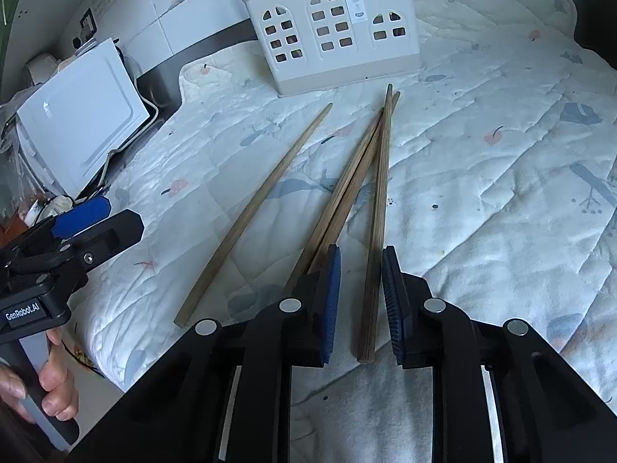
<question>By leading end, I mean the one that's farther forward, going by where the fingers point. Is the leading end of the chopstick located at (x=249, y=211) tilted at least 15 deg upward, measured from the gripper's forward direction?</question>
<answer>yes</answer>
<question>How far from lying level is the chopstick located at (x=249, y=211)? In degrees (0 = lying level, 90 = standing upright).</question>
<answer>0 deg</answer>
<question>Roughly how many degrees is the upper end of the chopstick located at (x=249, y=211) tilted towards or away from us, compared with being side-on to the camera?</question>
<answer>away by 30 deg</answer>
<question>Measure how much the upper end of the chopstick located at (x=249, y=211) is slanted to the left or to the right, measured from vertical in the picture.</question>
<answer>right by 34 deg</answer>
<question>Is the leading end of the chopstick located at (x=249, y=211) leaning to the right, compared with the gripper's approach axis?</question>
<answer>yes</answer>
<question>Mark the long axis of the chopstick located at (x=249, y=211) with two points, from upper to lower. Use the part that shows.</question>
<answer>(x=331, y=103) and (x=178, y=326)</answer>
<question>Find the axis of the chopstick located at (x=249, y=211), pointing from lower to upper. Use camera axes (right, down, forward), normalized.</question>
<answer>(0.42, -0.79, 0.45)</answer>
